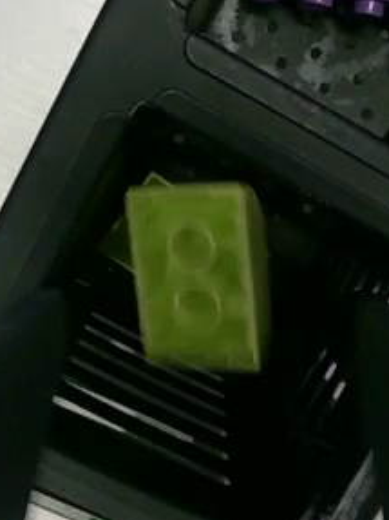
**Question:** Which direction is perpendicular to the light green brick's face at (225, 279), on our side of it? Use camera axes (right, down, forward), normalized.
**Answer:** x=-0.01, y=0.07, z=-1.00

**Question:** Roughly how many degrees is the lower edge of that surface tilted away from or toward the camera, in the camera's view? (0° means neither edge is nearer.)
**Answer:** Away by 6 deg.

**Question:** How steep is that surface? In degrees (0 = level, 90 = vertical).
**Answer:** 9 deg.

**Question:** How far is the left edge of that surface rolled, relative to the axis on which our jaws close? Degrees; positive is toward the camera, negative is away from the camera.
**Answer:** 2

